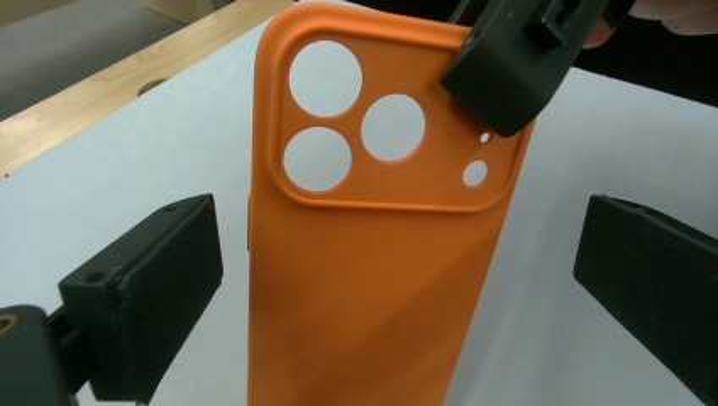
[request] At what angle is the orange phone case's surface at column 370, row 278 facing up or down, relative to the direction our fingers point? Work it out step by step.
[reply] Normal (right, down, forward): [0.13, 0.45, -0.88]
Fingers: [0.00, -0.30, 0.95]
Result: 10° down.
